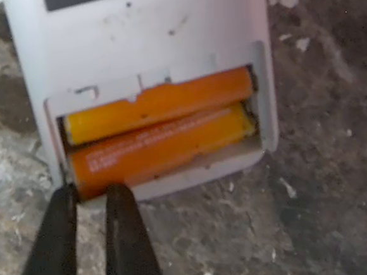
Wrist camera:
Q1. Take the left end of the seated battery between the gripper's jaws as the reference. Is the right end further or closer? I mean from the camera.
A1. Further.

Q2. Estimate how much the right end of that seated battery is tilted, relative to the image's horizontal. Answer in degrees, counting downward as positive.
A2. -15

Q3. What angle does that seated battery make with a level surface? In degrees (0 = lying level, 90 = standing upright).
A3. 1°.

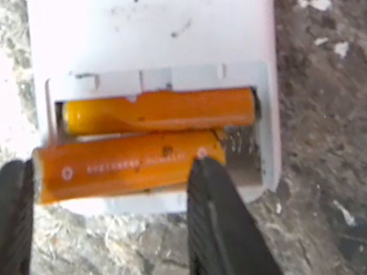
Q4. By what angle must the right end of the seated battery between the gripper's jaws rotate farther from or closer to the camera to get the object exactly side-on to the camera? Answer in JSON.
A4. {"turn": "closer", "degrees": 5}

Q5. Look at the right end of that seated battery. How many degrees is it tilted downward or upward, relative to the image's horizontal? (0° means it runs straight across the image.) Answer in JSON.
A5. {"direction": "up", "degrees": 4}

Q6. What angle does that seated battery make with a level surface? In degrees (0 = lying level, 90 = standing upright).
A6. 2°.

